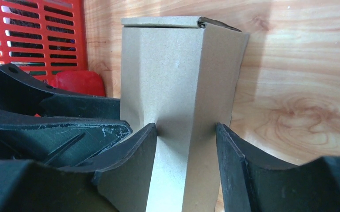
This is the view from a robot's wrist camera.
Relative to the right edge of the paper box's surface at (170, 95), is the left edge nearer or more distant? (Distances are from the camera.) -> more distant
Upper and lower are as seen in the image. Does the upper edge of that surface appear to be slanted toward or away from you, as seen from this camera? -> toward
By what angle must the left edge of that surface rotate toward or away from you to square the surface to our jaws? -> turn it 41 degrees toward me
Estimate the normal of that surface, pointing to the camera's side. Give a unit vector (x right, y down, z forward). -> x=-0.72, y=0.16, z=-0.68
